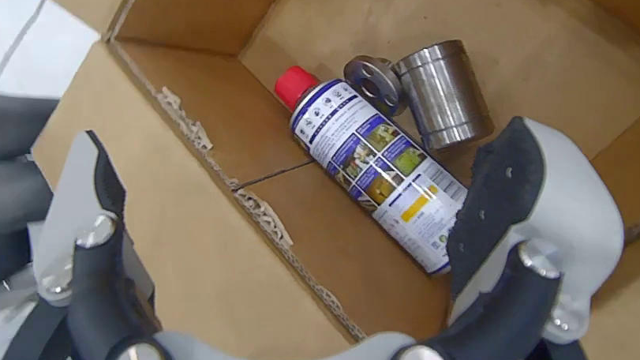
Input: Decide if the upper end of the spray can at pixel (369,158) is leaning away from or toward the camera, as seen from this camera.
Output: Away.
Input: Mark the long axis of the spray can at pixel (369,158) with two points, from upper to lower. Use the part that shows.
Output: (284,73) and (464,253)
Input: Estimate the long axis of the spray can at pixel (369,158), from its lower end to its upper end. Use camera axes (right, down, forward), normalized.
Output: (-0.67, -0.72, 0.18)
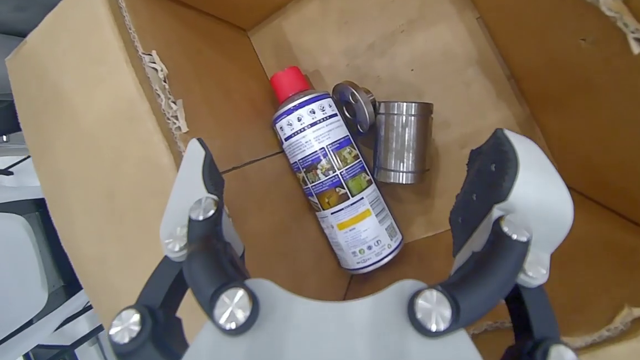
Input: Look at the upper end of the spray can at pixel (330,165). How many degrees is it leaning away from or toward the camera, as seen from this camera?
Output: 2 degrees toward.
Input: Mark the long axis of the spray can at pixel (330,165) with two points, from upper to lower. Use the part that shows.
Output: (284,69) and (380,267)
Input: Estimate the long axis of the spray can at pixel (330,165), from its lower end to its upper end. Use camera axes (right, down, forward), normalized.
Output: (-0.44, -0.90, -0.05)
